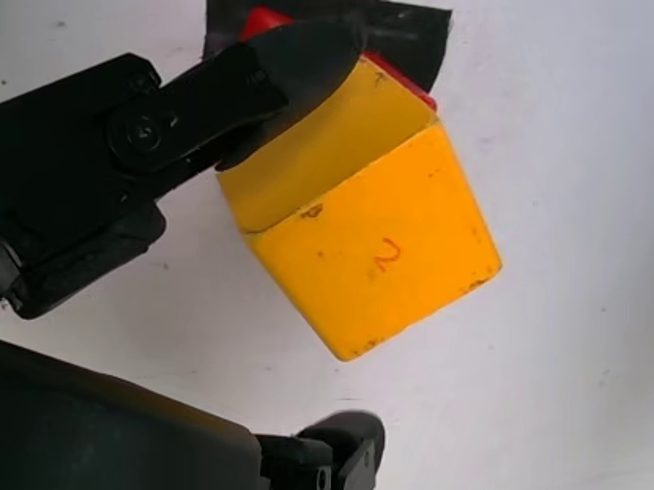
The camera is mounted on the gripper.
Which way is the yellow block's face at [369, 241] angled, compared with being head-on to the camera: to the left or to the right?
Right.
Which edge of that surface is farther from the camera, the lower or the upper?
Lower.
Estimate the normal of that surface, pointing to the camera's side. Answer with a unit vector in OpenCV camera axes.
[0.33, 0.53, -0.78]
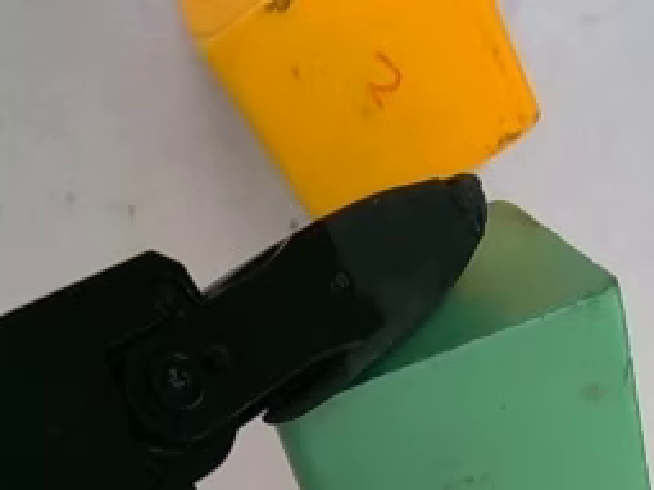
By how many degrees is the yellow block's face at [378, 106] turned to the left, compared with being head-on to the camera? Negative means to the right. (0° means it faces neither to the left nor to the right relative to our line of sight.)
-17
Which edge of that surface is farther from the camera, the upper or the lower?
Lower.
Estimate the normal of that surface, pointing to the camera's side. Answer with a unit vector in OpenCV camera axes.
[0.24, 0.45, -0.86]
